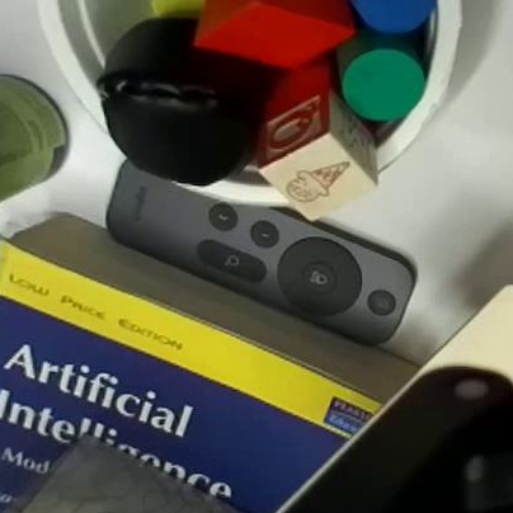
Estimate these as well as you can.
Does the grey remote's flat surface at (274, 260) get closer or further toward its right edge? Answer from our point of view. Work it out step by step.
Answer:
Normal (right, down, forward): x=-0.33, y=0.34, z=-0.88
Result: Closer.
